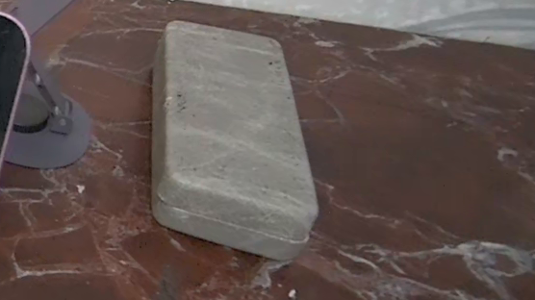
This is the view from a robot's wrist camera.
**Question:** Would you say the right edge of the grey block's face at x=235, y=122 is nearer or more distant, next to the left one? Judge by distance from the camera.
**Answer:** more distant

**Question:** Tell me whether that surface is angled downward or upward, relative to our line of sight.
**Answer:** upward

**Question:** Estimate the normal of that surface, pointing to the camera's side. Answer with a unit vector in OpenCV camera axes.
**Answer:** [0.35, -0.76, -0.56]

